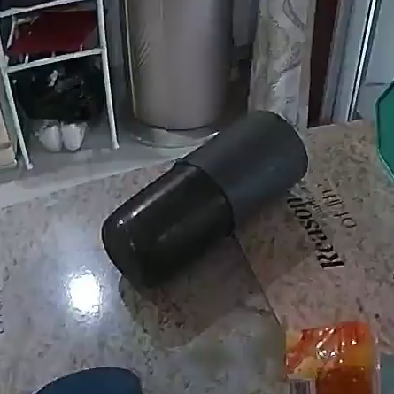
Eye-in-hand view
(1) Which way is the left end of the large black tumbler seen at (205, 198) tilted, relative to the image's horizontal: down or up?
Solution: Down
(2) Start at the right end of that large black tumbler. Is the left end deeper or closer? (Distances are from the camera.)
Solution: Closer
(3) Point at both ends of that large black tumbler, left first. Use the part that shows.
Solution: (116, 269) and (297, 130)
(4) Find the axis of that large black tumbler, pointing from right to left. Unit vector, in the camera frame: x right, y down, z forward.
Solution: x=-0.73, y=0.55, z=-0.41
